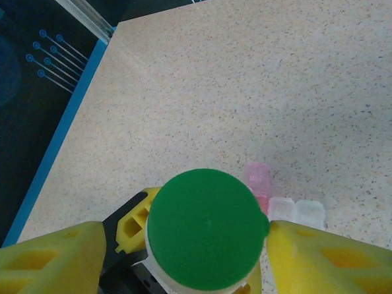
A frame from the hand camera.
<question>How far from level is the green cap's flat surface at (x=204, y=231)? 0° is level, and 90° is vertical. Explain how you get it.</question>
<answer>Normal (right, down, forward): [-0.03, -0.49, -0.87]
Up: [-0.48, -0.36, -0.80]
Result: 27°.</answer>
